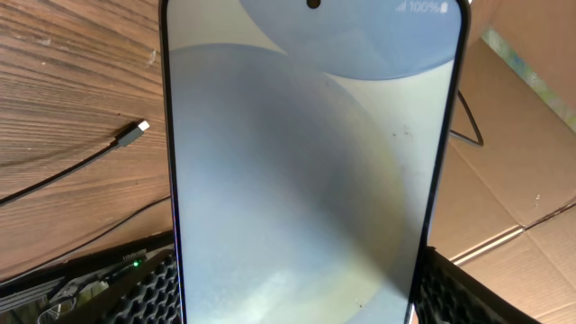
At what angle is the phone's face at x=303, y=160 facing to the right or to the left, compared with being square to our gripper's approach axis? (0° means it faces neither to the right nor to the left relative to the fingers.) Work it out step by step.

Normal (right, down, forward): (-0.05, 0.32, -0.95)
Fingers: (0.01, -0.44, 0.90)
Result: 3 deg left

